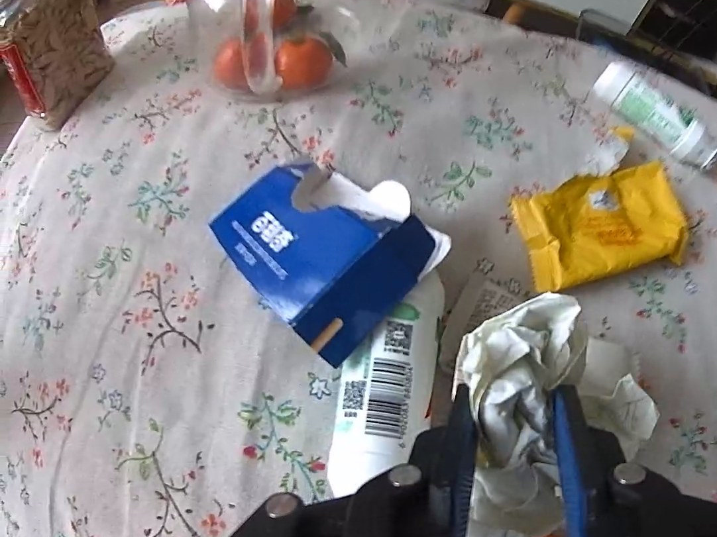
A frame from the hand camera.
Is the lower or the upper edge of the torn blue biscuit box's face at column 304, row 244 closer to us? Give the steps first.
Normal (right, down, forward): (-0.32, -0.59, -0.74)
Result: lower
